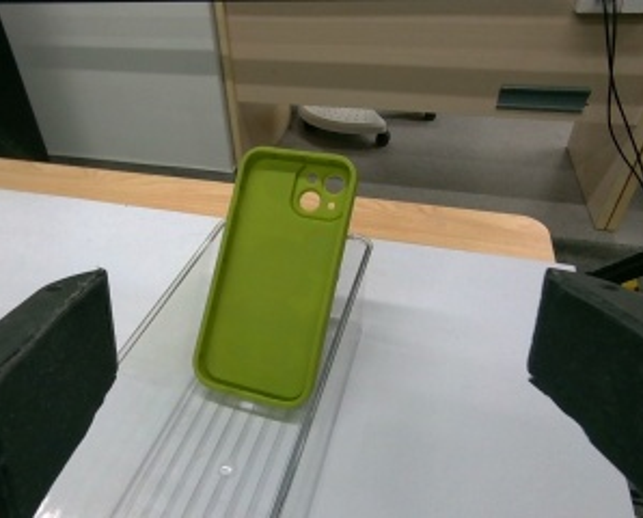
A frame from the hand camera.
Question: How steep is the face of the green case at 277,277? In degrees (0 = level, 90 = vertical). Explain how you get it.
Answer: Normal (right, down, forward): [-0.12, -0.20, -0.97]
Up: [-0.01, -0.78, -0.62]
Result: 40°

